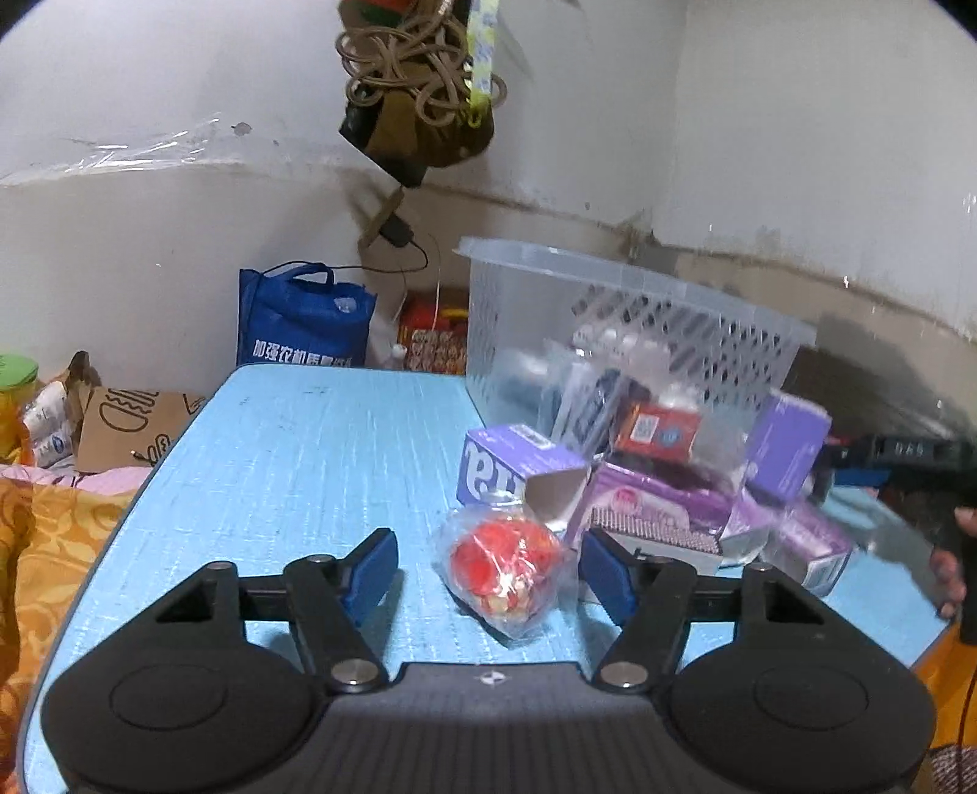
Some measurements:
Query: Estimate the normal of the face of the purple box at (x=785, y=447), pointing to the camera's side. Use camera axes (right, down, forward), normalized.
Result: x=-0.46, y=-0.05, z=-0.88
